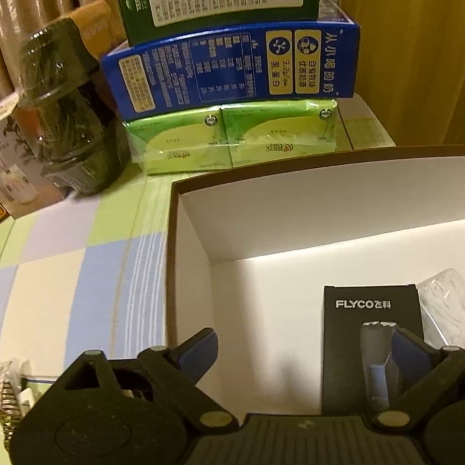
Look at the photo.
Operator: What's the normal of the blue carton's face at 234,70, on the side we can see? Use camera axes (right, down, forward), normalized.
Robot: x=-0.09, y=0.79, z=-0.61
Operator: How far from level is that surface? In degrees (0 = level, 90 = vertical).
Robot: 90 deg
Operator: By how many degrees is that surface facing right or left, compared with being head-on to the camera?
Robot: 8 deg left
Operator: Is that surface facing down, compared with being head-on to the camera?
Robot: Yes
